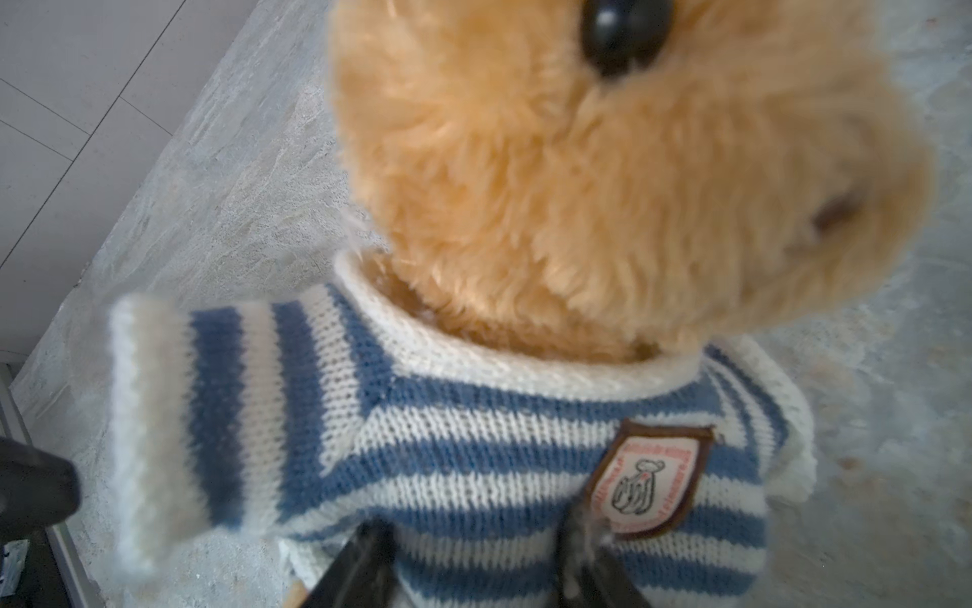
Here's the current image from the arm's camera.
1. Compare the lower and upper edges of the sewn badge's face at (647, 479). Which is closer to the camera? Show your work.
Normal (right, down, forward): (0.20, 0.20, -0.96)
Result: Upper.
